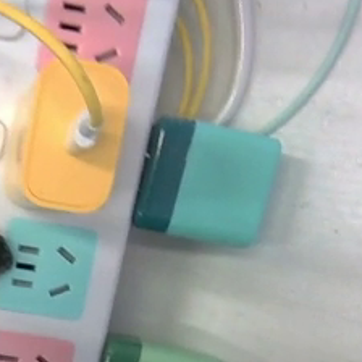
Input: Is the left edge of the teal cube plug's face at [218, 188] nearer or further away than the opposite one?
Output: Nearer
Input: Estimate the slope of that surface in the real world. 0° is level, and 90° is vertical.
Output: 35°
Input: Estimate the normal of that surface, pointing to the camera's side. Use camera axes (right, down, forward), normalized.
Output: (0.26, 0.05, -0.96)
